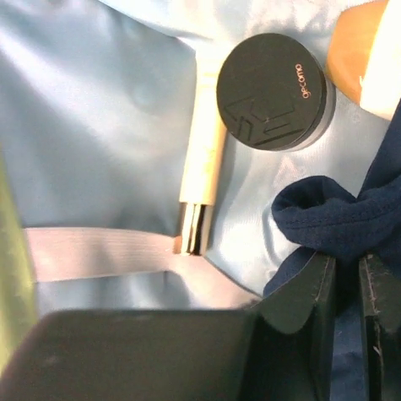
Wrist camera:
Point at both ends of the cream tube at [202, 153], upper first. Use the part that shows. [212, 47] and [193, 255]
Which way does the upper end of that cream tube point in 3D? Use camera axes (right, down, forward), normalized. (0.08, -0.98, 0.18)
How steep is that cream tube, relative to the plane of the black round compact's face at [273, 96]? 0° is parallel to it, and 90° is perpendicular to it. 16°.
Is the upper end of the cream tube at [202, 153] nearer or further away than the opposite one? Further away.
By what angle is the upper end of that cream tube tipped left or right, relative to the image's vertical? 5° right.
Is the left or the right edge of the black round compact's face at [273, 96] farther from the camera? Left.
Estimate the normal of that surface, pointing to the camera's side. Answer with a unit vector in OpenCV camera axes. (-0.57, 0.09, -0.82)
